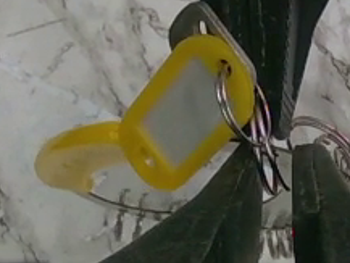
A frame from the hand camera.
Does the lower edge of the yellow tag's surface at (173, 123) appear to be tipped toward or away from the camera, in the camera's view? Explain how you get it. Normal (right, down, forward): x=-0.53, y=0.42, z=-0.73
Result: away
